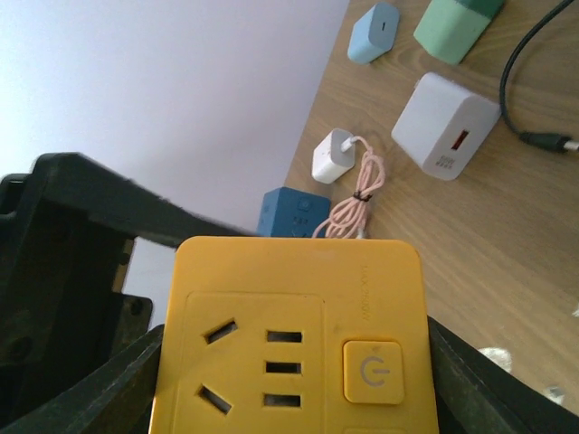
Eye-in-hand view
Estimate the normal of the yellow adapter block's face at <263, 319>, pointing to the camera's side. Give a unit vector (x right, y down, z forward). (-0.03, -0.37, -0.93)
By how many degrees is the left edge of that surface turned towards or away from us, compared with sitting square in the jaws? 1 degree away
